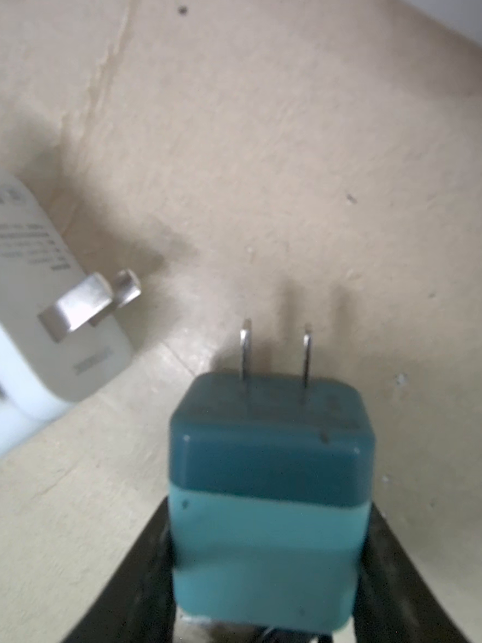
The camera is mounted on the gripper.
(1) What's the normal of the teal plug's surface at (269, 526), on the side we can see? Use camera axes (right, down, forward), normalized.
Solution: (-0.13, 0.24, -0.96)
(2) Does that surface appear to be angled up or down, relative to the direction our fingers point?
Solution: up
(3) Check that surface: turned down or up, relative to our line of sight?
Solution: down
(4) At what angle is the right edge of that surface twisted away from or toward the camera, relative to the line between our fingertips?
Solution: toward by 5°
